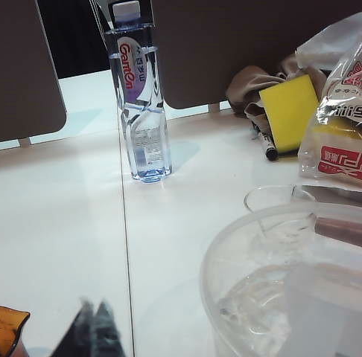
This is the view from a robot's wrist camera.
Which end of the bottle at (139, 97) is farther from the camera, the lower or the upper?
The lower end
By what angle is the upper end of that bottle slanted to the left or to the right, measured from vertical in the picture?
8 deg to the left
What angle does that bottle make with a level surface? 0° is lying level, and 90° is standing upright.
87 deg
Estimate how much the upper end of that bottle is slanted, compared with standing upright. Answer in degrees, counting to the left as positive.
0
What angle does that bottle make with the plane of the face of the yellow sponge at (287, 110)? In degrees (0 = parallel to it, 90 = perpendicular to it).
45 deg
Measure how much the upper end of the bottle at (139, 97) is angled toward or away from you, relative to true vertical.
3 deg toward me
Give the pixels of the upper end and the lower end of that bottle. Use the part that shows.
(125, 2) and (152, 181)
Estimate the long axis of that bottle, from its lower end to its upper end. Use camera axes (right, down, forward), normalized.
x=-0.08, y=-0.84, z=-0.53
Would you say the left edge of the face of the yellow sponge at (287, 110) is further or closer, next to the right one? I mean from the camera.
Further
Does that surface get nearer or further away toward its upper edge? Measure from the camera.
Further away
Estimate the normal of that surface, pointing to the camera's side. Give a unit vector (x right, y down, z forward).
x=-0.42, y=-0.25, z=-0.87
